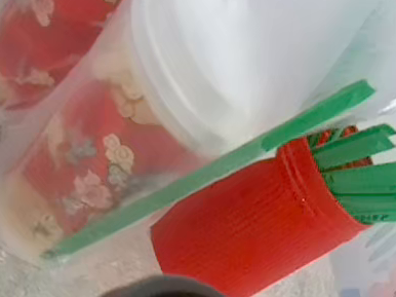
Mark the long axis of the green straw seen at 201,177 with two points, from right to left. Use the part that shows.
373,88 and 44,259
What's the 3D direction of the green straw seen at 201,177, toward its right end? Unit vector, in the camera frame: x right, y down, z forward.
[0.73, -0.35, -0.59]
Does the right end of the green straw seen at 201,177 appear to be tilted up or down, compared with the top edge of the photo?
up
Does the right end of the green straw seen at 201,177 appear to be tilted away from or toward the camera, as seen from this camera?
toward
